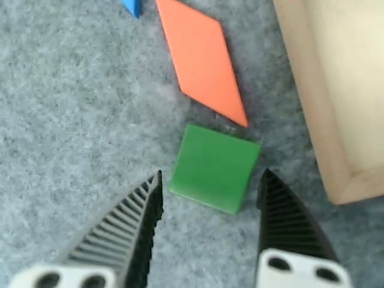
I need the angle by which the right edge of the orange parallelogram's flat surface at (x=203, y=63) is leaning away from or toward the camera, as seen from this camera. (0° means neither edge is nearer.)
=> 9 degrees toward the camera
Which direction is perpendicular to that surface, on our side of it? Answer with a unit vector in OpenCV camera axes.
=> (-0.19, 0.11, -0.98)
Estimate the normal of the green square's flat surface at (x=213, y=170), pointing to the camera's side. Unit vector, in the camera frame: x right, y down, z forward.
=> (-0.16, 0.12, -0.98)
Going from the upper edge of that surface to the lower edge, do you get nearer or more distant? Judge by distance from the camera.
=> More distant
